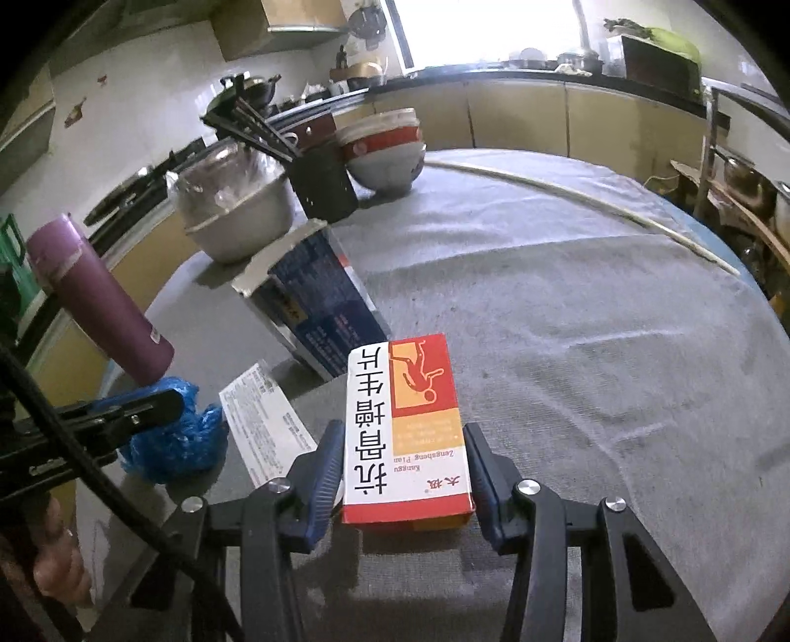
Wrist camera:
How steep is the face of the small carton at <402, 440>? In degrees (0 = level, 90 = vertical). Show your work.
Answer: Normal (right, down, forward): (-0.21, -0.70, -0.69)
Up: (-0.24, -0.68, -0.69)
Result: 2 degrees.
